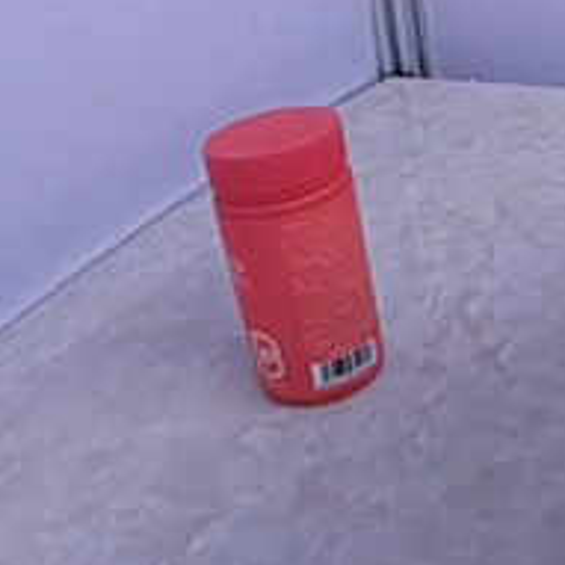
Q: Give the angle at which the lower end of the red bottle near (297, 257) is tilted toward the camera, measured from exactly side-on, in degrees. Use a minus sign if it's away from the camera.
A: -23
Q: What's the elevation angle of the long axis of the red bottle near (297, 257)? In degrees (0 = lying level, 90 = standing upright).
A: 87 degrees
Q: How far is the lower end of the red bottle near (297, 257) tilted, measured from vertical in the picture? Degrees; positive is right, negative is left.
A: 14
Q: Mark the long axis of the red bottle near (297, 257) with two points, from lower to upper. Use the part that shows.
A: (333, 401) and (263, 114)
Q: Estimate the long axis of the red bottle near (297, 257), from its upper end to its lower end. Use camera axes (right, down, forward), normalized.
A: x=0.24, y=0.88, z=0.40
